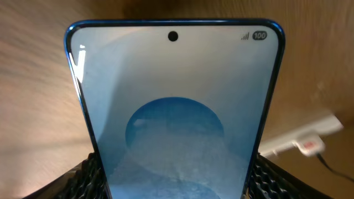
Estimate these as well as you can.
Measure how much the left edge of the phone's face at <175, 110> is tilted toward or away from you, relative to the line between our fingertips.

1° away

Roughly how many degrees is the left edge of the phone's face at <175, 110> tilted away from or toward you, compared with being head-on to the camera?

2° away

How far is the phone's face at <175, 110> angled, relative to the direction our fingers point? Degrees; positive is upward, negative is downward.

0

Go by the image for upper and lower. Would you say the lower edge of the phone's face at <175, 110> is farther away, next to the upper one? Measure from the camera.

yes

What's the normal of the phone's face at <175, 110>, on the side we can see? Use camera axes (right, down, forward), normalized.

(-0.02, 0.44, -0.90)

